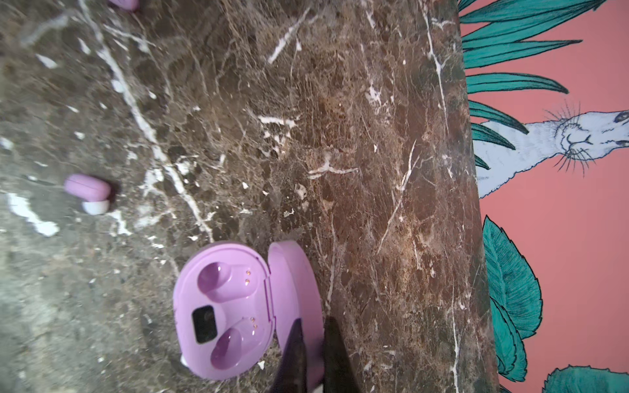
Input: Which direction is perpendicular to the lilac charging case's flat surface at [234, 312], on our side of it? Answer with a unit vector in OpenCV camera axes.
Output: (0.45, 0.04, -0.89)
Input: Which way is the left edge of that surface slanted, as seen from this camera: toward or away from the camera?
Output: toward
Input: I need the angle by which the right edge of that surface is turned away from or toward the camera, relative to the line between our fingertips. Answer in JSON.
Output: {"direction": "away", "degrees": 26}
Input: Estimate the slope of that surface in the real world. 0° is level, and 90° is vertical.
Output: 6°
